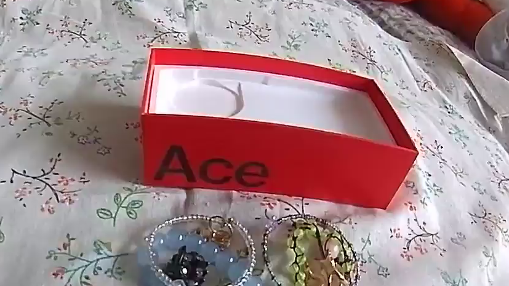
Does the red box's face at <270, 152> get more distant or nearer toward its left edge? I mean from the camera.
nearer
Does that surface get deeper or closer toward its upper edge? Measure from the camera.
closer
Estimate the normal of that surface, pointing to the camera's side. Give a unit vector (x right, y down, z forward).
(0.10, 0.63, -0.77)
